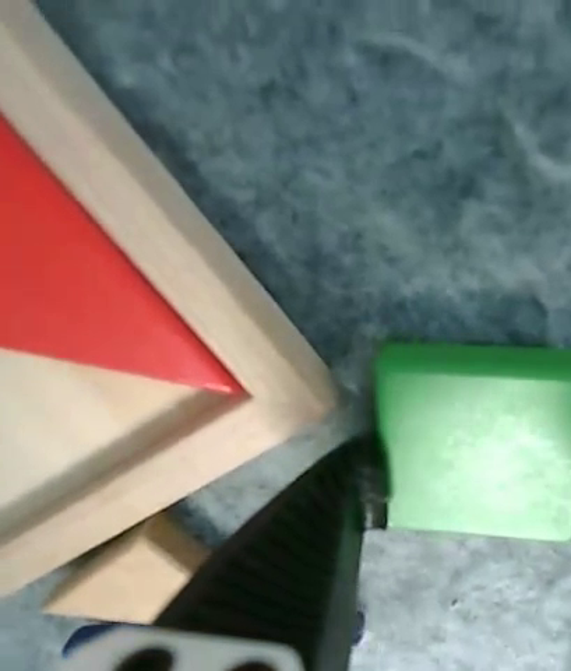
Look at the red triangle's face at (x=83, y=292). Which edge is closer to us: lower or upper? The upper edge
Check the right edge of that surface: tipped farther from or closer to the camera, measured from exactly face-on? Closer to the camera
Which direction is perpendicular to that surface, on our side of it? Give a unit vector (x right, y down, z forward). (-0.24, 0.41, -0.88)
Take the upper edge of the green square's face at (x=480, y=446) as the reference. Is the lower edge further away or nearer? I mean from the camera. Further away
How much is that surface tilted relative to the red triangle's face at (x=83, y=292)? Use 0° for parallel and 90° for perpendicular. 7°
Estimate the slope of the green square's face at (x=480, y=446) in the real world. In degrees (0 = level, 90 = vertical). 5°
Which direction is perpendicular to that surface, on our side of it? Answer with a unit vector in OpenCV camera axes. (-0.36, 0.38, -0.85)
